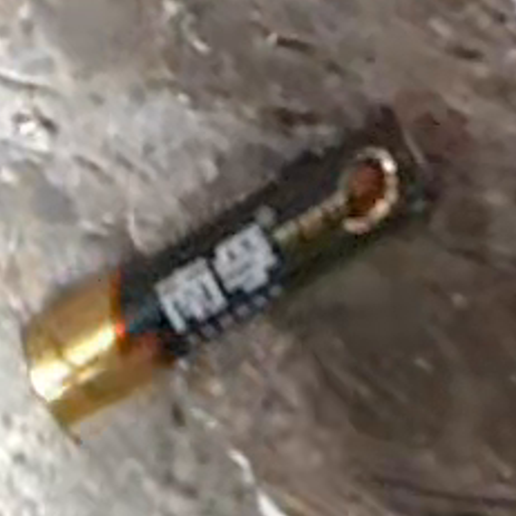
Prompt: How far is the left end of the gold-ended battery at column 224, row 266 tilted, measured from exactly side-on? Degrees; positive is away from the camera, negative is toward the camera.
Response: 9

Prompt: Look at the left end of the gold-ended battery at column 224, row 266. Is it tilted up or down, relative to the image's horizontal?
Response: Down

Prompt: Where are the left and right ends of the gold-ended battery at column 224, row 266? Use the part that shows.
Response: column 31, row 386 and column 414, row 148

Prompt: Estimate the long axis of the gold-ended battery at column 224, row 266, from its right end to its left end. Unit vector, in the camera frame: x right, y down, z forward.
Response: x=-0.86, y=0.49, z=0.12

